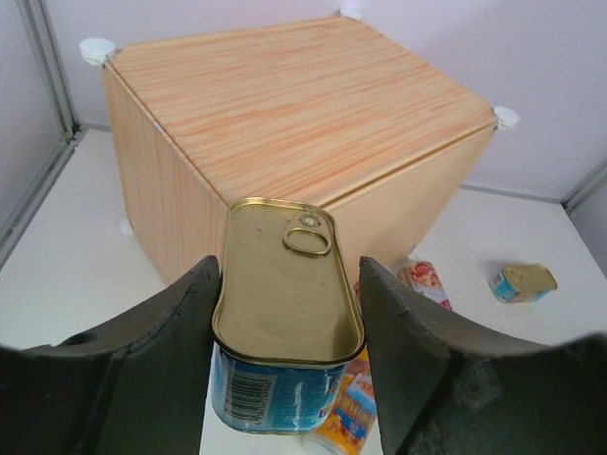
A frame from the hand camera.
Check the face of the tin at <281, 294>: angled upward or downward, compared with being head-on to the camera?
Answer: up
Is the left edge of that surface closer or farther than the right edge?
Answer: closer
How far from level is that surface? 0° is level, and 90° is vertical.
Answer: 12°
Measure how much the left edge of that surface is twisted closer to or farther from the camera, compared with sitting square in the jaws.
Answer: 10° closer
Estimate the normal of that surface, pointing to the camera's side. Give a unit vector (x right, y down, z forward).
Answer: (0.17, -0.78, -0.60)
